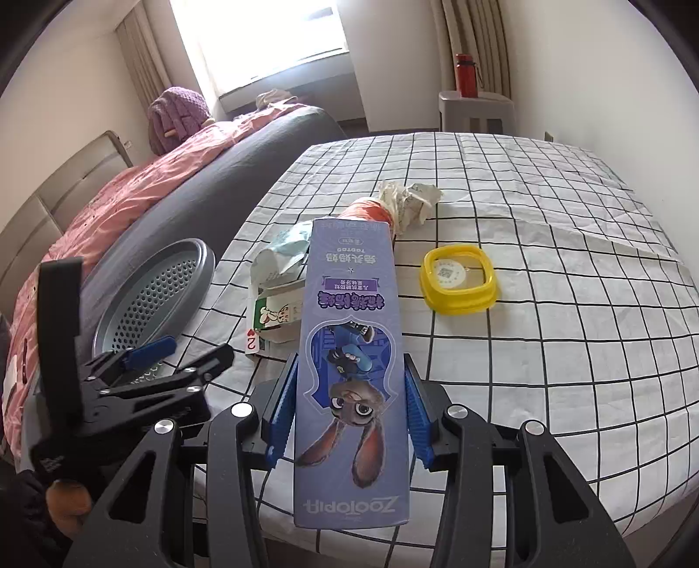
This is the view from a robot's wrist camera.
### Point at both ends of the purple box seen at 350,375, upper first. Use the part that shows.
350,217 and 350,529

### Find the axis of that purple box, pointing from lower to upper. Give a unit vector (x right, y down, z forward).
(0.00, -0.82, 0.57)

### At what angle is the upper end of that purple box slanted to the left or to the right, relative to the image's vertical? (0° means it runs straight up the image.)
0°

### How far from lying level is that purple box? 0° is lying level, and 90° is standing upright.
8°

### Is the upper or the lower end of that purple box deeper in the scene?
the upper end

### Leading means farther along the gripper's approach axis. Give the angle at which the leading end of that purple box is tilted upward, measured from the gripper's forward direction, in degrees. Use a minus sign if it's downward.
42

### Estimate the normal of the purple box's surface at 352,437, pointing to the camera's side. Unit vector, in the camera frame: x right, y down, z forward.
(0.06, -0.60, -0.80)

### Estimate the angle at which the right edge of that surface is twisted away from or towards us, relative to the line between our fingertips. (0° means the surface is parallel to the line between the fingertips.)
3° away from us

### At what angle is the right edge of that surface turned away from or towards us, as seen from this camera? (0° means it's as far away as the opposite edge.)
4° away from us

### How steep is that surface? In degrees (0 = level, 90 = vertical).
17°

